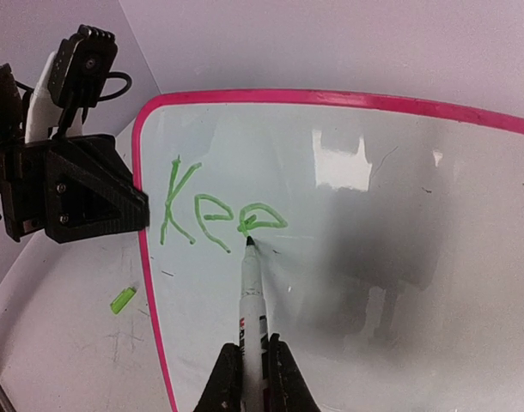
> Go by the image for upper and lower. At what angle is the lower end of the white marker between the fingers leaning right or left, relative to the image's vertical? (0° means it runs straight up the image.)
2° right
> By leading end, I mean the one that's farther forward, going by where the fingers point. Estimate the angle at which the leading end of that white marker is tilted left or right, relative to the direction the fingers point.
1° left
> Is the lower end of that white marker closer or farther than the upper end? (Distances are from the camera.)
Closer
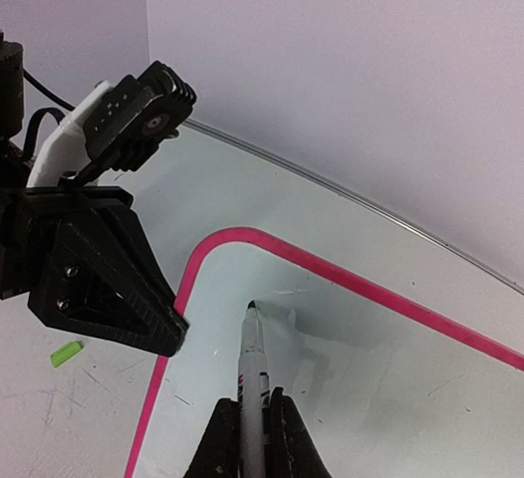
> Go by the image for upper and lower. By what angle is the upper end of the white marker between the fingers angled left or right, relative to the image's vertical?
0°
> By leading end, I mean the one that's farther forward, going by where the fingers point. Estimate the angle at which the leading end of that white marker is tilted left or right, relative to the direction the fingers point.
0°
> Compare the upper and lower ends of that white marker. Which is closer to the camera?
Lower
